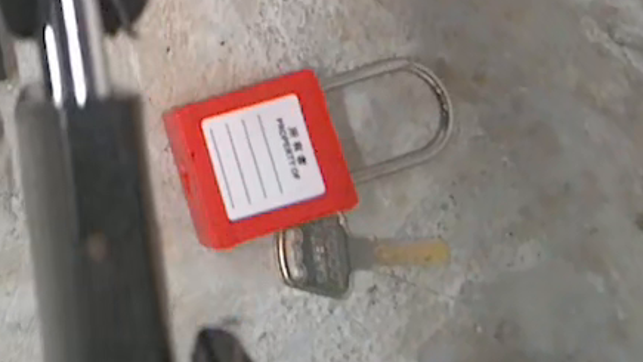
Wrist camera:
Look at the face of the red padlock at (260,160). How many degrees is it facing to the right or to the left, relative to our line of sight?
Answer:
to the right by 17 degrees
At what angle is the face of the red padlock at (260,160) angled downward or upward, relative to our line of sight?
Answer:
upward by 2 degrees
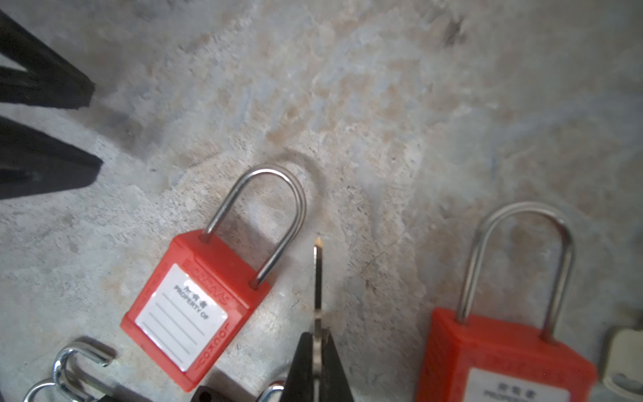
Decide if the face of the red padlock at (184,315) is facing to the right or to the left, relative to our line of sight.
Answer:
to the left
